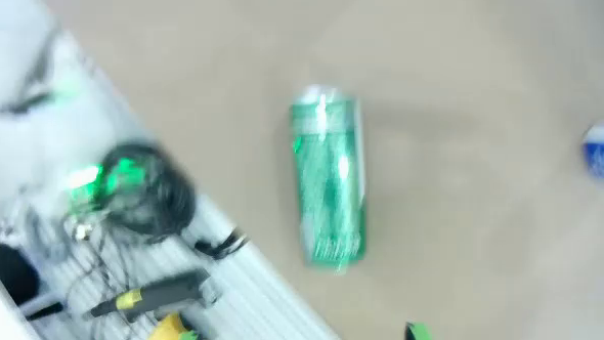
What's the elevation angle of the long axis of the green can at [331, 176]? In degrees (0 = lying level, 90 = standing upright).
0°

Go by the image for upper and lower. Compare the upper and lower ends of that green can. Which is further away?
lower

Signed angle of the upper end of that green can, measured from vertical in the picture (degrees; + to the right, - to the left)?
-5

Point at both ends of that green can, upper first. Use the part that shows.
[322, 85] and [337, 267]

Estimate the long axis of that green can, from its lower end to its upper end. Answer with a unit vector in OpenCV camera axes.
[-0.10, -0.99, -0.14]

